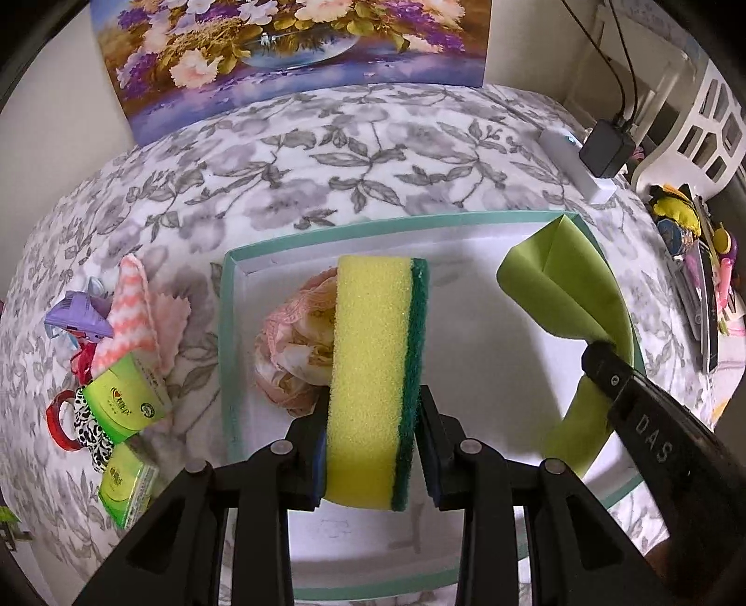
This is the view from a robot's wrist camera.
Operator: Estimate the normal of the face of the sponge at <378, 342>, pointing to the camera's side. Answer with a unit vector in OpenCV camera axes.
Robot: x=-0.10, y=-0.10, z=-0.99
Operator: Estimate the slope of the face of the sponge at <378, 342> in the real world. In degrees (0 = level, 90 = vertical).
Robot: 19 deg.
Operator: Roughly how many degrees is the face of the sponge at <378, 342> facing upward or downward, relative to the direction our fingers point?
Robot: Up by 18 deg.
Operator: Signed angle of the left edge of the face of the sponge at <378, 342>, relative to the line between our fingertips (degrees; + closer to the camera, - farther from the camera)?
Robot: -7
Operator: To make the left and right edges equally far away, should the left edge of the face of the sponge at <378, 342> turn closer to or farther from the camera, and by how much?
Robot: Turn it closer to the camera by 4 deg.
